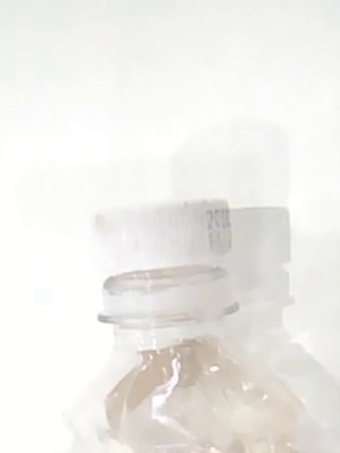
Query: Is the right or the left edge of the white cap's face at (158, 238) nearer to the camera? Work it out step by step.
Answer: Normal (right, down, forward): [-0.39, 0.05, -0.92]
Result: Right.
